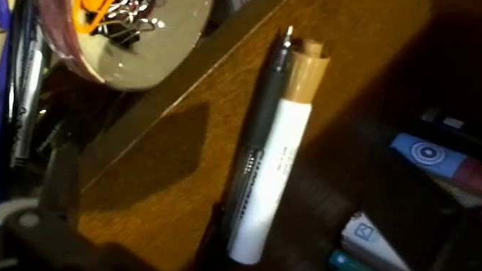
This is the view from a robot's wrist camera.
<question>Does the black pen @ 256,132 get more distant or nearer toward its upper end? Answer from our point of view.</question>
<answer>Nearer</answer>
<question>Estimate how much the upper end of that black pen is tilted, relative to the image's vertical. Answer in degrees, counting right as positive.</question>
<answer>17</answer>
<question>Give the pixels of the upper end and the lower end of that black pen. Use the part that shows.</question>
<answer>290,26 and 223,238</answer>
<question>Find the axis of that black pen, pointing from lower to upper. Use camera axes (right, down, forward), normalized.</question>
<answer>[0.26, -0.88, -0.40]</answer>
